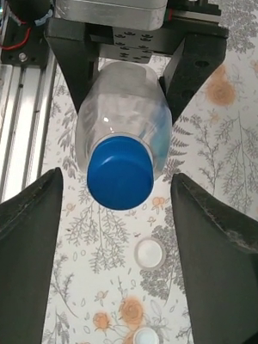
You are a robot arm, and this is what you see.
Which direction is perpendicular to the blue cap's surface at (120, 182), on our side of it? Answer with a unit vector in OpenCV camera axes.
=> x=0.02, y=0.41, z=-0.91
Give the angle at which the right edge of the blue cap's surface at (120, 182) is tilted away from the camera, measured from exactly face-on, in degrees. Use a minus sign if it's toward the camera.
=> 0
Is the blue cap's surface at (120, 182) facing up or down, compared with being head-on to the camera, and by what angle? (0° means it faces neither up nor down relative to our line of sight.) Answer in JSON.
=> {"direction": "down", "degrees": 26}
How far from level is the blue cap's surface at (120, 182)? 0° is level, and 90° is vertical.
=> 36°
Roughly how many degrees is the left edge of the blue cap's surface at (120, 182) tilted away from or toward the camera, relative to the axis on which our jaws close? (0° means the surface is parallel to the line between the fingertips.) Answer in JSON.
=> {"direction": "none", "degrees": 0}
